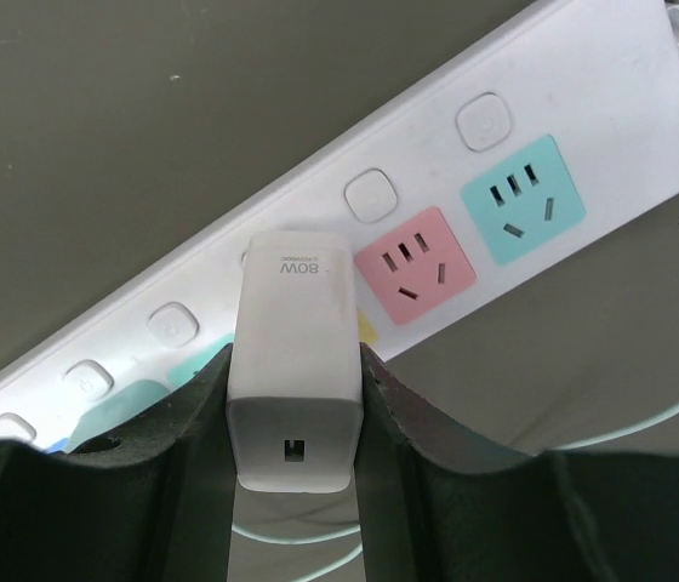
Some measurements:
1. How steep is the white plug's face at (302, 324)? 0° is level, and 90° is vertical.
65°.
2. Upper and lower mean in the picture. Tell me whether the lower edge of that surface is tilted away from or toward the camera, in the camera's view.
Toward the camera.
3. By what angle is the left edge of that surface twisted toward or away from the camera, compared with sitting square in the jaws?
Toward the camera by 1°.
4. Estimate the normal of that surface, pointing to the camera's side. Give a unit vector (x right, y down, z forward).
(0.07, -0.67, -0.74)
